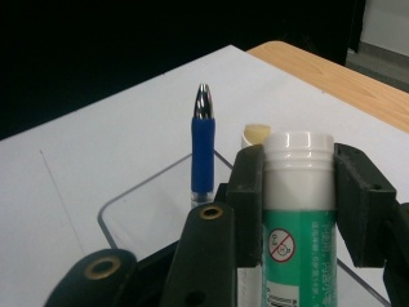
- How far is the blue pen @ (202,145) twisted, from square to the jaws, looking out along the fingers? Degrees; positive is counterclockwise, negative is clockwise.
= -4
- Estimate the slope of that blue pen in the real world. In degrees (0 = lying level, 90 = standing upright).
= 57 degrees.
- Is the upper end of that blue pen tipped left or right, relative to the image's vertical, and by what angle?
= 2 degrees right.
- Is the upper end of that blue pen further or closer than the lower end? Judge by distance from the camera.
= Closer.
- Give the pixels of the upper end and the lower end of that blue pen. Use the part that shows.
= (204,84) and (201,206)
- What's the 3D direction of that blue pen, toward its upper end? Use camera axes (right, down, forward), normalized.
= x=0.03, y=-0.97, z=-0.24
